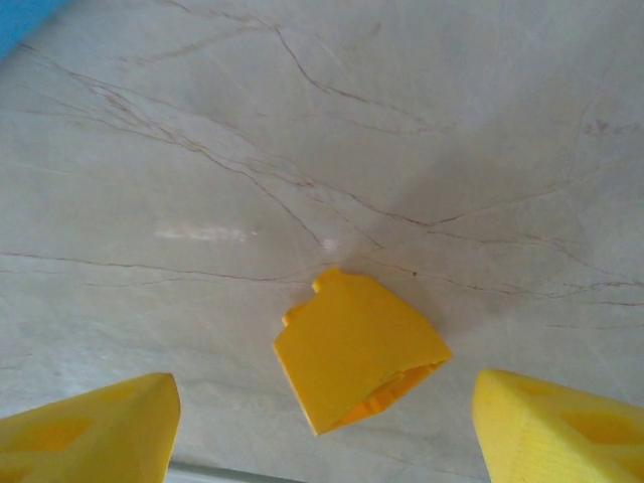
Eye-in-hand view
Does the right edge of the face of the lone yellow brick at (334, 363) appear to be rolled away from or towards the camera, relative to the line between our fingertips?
towards
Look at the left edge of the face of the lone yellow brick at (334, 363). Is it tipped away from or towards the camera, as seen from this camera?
away
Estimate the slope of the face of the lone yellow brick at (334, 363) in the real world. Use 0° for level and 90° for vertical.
44 deg
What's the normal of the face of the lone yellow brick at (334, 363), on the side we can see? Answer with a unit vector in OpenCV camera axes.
[-0.59, -0.21, -0.78]
